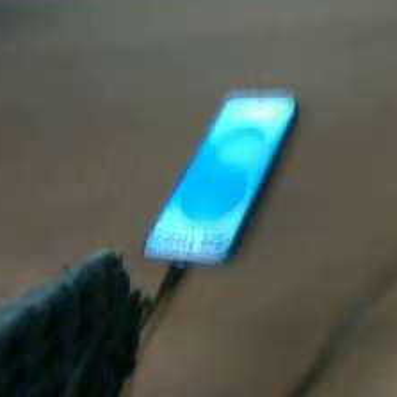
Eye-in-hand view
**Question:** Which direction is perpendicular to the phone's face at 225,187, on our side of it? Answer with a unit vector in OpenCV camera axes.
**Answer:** [-0.43, -0.59, -0.68]

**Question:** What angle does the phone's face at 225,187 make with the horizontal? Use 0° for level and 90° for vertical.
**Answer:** 1°.

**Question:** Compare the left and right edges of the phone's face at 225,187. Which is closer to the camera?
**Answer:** Right.

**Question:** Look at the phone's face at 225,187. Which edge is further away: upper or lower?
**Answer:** Upper.

